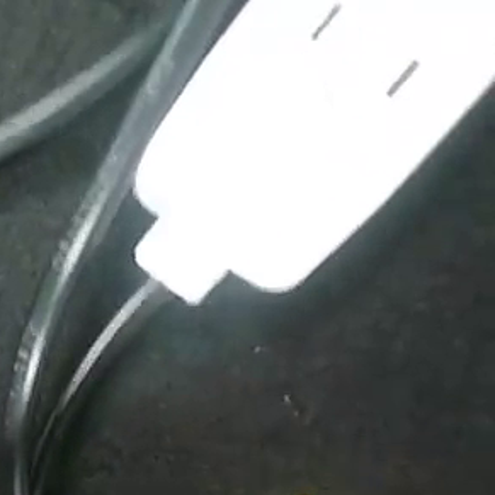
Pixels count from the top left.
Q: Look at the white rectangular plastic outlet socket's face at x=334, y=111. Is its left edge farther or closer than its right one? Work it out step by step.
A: Normal (right, down, forward): [0.19, 0.06, -0.98]
Result: Closer
